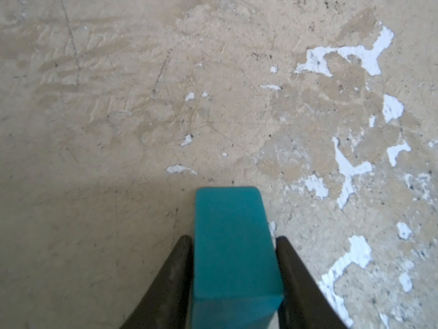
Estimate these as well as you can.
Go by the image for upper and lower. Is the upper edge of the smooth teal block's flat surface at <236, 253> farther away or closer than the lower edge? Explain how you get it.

Normal (right, down, forward): x=0.06, y=-0.64, z=-0.77
Result: farther away

